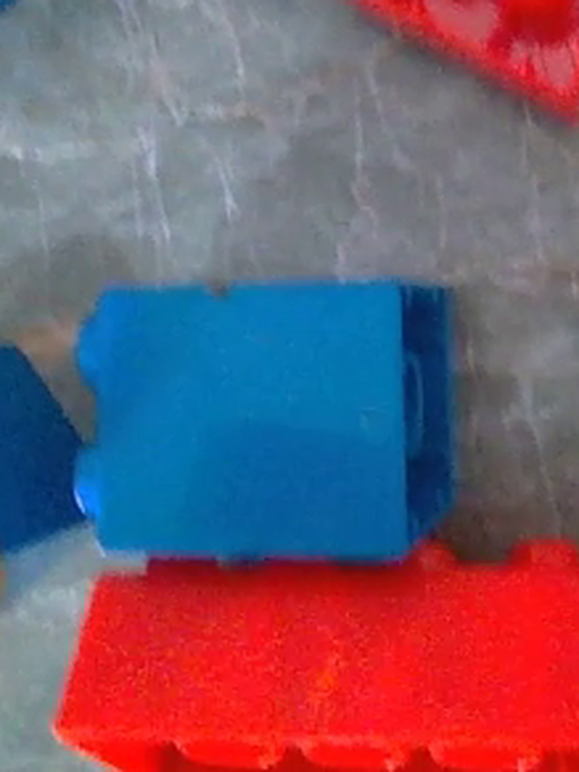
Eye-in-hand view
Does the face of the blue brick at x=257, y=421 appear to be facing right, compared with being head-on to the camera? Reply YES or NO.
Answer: NO
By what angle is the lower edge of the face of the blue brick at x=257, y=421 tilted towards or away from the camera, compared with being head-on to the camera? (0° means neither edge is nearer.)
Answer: 6 deg away from the camera.
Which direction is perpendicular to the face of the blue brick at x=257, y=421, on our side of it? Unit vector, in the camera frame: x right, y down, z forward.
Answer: (-0.33, 0.07, -0.94)
